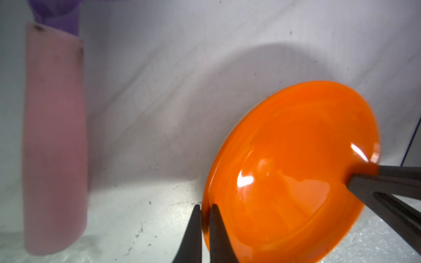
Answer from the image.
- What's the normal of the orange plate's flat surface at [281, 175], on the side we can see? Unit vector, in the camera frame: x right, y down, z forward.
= x=0.22, y=0.23, z=-0.95
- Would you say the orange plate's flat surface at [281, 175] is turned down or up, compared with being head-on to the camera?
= down
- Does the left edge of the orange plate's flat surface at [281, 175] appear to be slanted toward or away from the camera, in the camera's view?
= toward the camera
